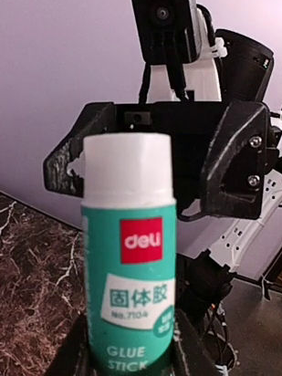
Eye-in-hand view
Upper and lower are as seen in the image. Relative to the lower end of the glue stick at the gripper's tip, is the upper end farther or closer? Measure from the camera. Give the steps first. Ends: upper [128, 133]; lower [128, 375]
Axis, lower to upper (right, down, forward): (0.00, -1.00, -0.10)
Result: Closer
